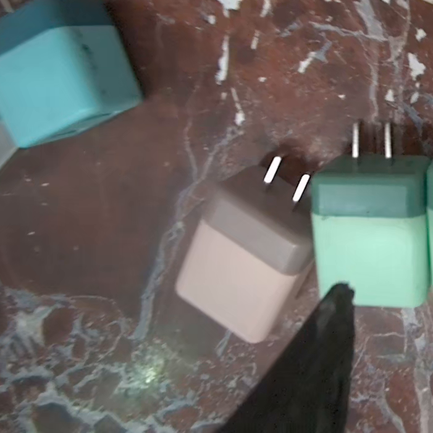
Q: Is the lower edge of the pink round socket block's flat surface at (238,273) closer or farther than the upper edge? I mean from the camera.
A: farther
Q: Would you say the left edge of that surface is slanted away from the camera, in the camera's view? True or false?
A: true
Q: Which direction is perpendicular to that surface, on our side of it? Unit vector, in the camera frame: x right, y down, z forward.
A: (-0.57, 0.38, -0.73)
